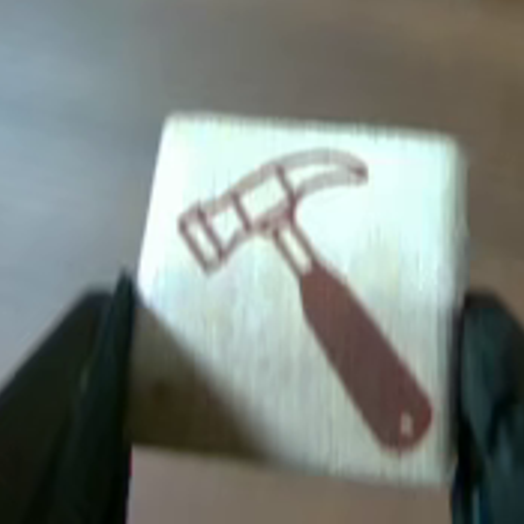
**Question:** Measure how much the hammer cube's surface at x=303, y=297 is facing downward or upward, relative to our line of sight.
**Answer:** 6° up

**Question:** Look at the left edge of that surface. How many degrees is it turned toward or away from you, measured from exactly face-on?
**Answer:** 2° away

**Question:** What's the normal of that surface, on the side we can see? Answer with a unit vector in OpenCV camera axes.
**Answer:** (-0.08, -0.14, -0.99)

